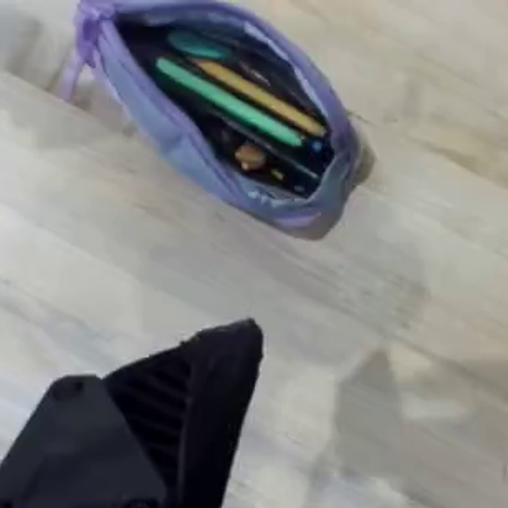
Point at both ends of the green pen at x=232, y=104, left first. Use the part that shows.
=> x=156, y=61 and x=302, y=144
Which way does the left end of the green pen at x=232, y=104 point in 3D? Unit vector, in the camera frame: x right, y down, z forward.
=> [-0.84, -0.49, 0.23]
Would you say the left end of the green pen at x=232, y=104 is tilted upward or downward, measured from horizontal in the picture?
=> Up.
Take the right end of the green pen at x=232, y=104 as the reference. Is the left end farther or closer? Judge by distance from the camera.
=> Farther.
